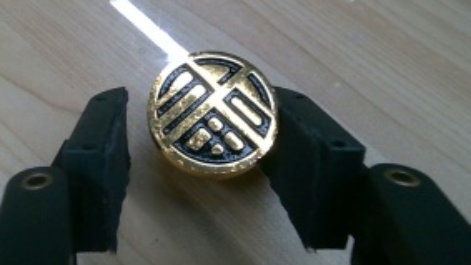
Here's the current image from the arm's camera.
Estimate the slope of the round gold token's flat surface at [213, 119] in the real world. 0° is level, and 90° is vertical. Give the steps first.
Normal (right, down, forward): [0.14, -0.17, -0.98]
Up: [0.19, -0.31, -0.93]
Result: 8 degrees
